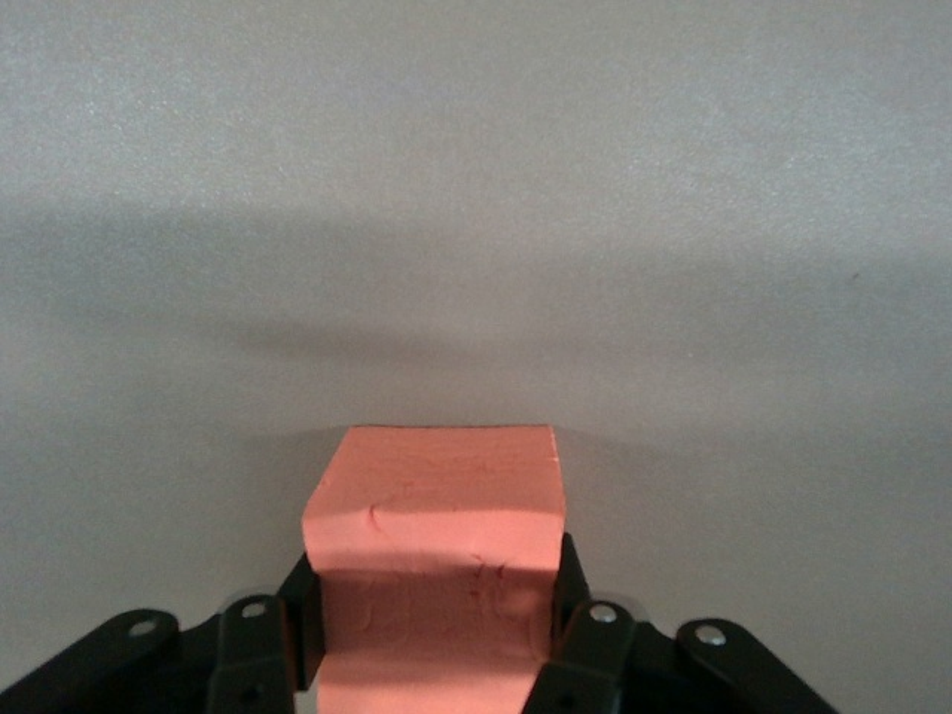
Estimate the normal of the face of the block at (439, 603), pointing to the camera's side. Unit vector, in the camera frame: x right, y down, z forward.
x=0.01, y=0.19, z=-0.98
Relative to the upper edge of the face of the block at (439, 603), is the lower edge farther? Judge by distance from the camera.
yes
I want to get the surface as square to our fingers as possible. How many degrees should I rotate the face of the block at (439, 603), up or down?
turn it 7 deg up
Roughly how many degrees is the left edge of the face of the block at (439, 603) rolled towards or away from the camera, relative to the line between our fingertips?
1 deg towards the camera
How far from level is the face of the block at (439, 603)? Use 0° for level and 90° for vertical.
3 deg
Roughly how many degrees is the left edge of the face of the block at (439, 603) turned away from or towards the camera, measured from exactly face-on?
3 deg away from the camera
